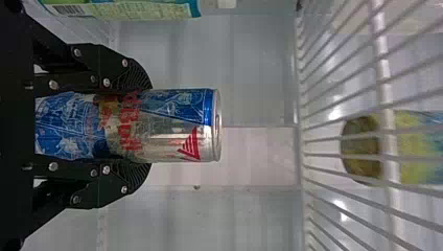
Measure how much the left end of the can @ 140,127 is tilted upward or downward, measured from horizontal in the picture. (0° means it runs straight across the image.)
0°
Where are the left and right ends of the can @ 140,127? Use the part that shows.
35,127 and 221,127
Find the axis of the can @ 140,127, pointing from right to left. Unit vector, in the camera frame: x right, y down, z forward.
(-1.00, 0.00, 0.01)
